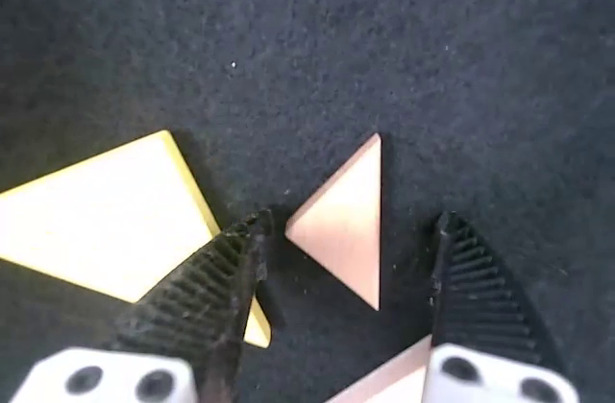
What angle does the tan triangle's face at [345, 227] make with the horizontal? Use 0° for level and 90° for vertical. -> 2°
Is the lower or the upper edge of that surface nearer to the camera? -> The upper edge
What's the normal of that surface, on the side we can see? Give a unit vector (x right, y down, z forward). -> x=0.01, y=0.46, z=-0.89
